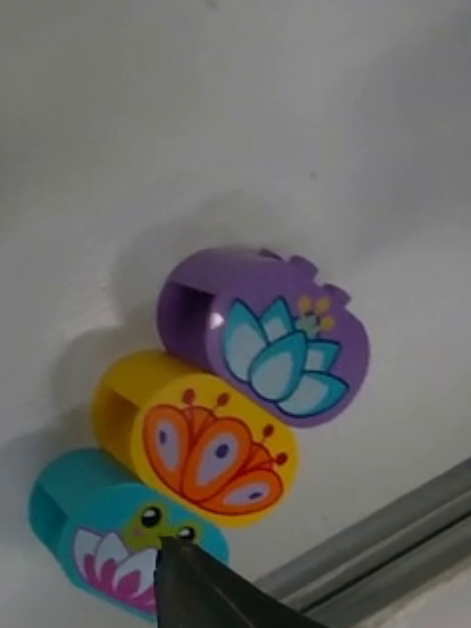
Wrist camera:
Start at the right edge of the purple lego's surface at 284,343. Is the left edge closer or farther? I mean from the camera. Closer
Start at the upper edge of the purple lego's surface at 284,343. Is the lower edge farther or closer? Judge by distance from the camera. Farther
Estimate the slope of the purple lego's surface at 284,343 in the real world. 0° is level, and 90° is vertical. 2 degrees
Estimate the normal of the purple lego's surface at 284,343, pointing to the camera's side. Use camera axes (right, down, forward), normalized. (0.53, 0.17, -0.83)
